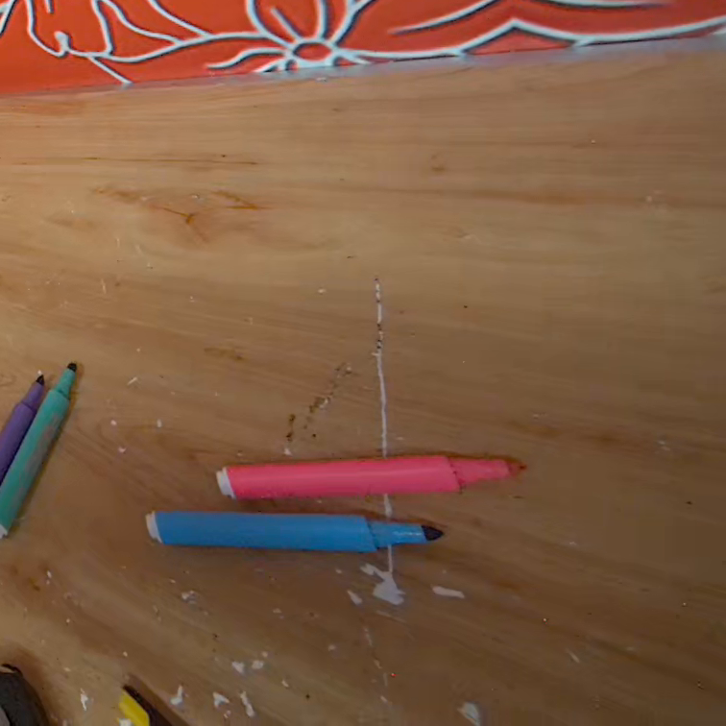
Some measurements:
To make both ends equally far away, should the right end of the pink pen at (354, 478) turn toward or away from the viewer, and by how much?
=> Turn it 3° toward the viewer.
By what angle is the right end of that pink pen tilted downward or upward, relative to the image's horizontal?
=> 3° upward.
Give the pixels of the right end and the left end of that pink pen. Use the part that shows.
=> (519, 469) and (219, 485)
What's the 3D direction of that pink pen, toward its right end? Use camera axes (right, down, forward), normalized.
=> [0.96, -0.26, 0.09]
